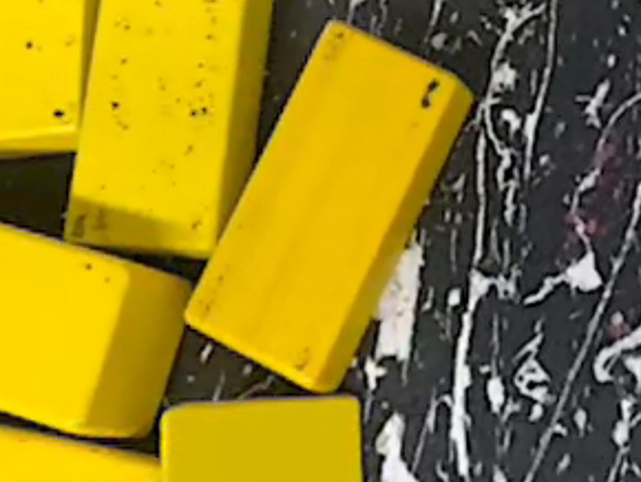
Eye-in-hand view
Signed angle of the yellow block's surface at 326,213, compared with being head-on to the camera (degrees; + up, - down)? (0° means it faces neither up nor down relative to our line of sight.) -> 10
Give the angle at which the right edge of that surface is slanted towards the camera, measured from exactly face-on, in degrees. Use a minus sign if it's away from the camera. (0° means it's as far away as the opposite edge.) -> 20
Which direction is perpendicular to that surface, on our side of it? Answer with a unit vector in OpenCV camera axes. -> [-0.34, -0.14, -0.93]
